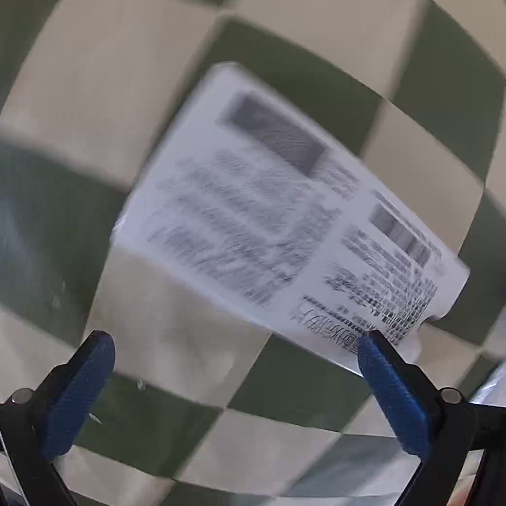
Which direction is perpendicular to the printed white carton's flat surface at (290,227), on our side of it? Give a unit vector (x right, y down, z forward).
[0.16, 0.24, -0.96]
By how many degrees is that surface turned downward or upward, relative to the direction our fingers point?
3° up.
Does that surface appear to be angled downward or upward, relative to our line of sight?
Down.
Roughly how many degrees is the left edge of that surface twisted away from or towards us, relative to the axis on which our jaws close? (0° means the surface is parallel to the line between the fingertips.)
5° towards.
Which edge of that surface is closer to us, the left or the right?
Left.
